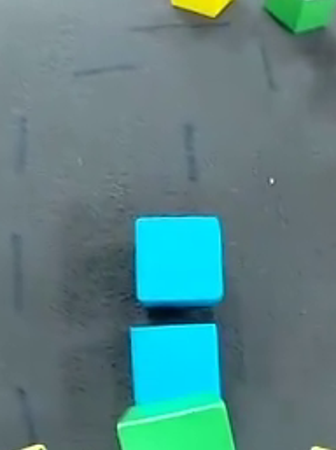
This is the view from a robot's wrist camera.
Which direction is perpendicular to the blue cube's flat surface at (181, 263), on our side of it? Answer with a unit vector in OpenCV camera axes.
x=-0.03, y=-0.30, z=-0.95

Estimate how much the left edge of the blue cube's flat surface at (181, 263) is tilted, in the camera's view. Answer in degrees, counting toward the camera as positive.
0

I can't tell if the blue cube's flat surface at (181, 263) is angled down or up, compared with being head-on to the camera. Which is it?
Up

